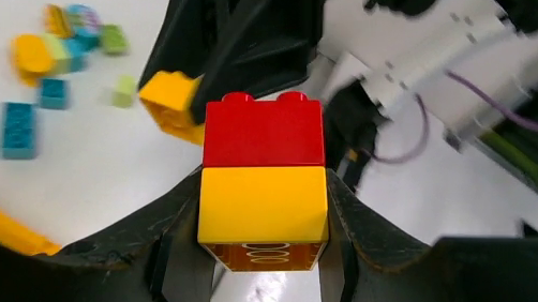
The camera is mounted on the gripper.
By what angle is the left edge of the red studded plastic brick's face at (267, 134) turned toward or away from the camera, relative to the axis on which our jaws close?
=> Away by 1°
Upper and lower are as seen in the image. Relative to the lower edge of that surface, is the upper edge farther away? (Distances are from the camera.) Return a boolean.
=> True
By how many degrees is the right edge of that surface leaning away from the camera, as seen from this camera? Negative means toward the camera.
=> -3
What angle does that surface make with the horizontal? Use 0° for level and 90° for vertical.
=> 31°
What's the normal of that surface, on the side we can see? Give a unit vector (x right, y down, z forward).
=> x=-0.05, y=-0.42, z=-0.90
